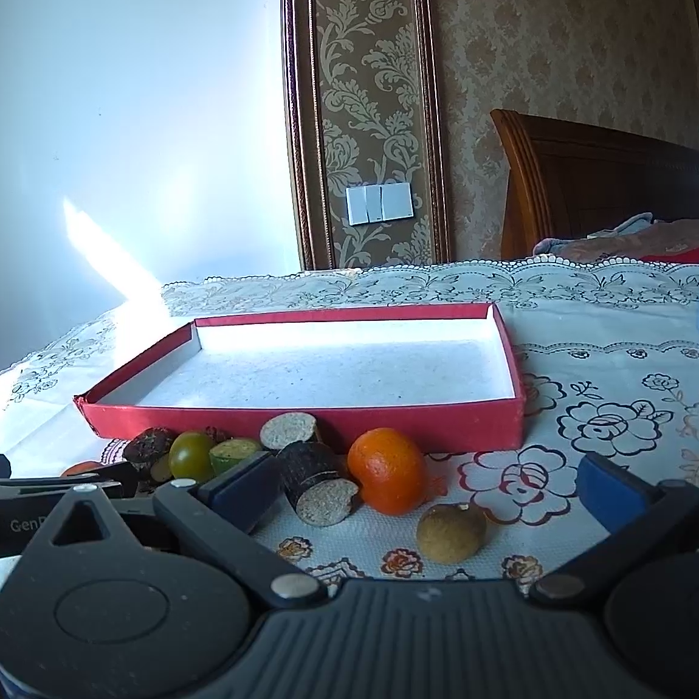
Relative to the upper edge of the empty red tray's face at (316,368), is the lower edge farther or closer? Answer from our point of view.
Closer
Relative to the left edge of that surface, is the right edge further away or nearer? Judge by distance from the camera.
Nearer
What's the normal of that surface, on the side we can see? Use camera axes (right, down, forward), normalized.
(-0.13, -0.91, -0.39)
